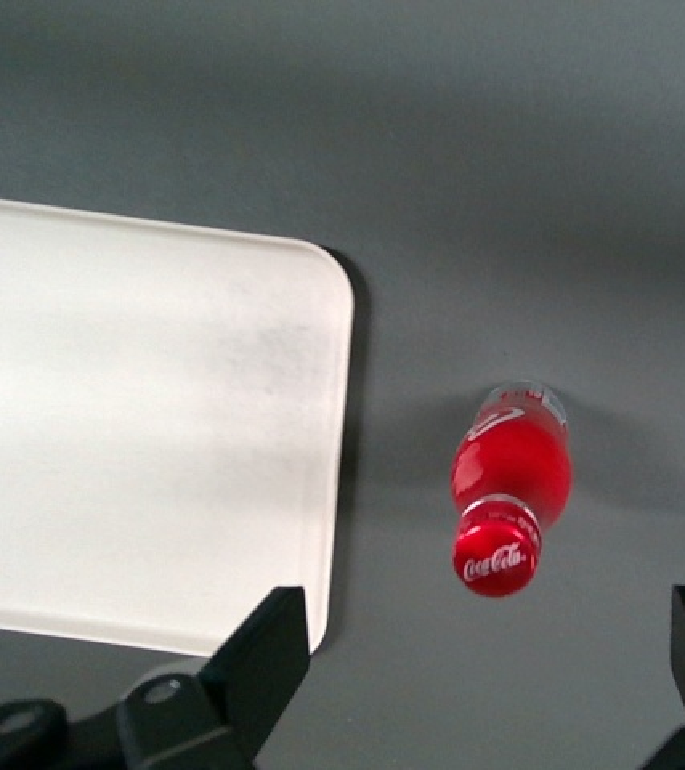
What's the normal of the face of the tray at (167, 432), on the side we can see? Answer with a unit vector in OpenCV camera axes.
[-0.29, 0.16, -0.94]
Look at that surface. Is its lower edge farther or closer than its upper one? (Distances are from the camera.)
farther
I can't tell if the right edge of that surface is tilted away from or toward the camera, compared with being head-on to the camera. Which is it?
toward the camera
